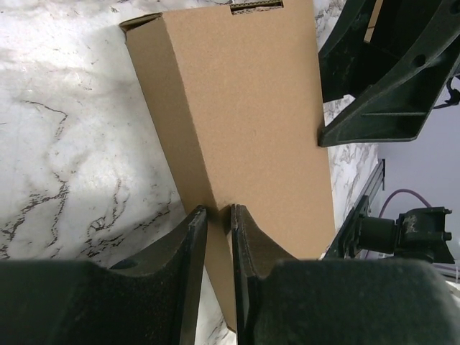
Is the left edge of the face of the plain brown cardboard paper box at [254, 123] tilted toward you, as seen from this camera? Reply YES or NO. YES
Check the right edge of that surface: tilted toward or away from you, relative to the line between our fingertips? away from me
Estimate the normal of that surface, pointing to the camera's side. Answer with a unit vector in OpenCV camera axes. [0.74, 0.08, -0.67]
